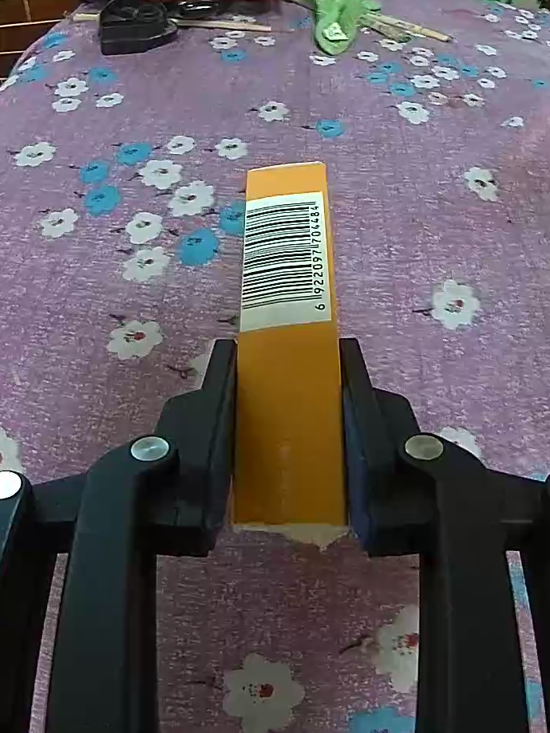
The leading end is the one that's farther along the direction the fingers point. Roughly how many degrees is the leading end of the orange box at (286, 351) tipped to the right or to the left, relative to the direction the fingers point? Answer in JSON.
{"direction": "right", "degrees": 1}

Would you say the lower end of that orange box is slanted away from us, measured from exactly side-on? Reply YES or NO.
NO

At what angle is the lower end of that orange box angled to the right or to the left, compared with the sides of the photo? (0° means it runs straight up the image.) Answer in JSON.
{"direction": "none", "degrees": 0}

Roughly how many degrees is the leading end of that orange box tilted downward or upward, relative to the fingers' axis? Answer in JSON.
{"direction": "up", "degrees": 37}

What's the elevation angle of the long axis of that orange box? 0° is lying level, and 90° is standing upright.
8°

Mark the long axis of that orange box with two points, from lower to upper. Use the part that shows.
(285, 538) and (287, 163)

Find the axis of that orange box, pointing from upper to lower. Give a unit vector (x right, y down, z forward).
(-0.02, 0.93, -0.37)

